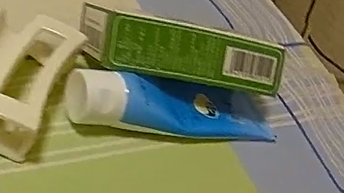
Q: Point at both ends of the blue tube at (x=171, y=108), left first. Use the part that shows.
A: (x=63, y=95) and (x=276, y=124)
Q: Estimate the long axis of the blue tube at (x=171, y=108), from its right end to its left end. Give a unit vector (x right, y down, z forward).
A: [-0.72, -0.09, -0.69]
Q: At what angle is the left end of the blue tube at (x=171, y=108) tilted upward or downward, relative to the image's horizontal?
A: 8 deg up
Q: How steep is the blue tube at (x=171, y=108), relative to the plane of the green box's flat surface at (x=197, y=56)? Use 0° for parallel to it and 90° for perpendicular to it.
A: 16 deg
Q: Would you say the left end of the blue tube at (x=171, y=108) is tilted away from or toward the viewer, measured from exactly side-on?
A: Toward
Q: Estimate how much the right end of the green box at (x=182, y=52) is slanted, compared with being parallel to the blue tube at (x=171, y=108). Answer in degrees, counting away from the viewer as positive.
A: -16
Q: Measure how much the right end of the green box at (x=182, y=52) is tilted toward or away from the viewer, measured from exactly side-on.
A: 29 deg away
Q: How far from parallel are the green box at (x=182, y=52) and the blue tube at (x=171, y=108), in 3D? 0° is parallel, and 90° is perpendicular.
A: 16 deg
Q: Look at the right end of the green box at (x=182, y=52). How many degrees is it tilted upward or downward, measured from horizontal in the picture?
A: 11 deg down
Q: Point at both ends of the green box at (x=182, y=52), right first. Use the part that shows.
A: (x=283, y=75) and (x=78, y=34)
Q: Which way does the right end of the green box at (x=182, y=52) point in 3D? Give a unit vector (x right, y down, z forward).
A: [0.88, 0.12, 0.45]
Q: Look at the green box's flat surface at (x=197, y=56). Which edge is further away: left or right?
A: Right
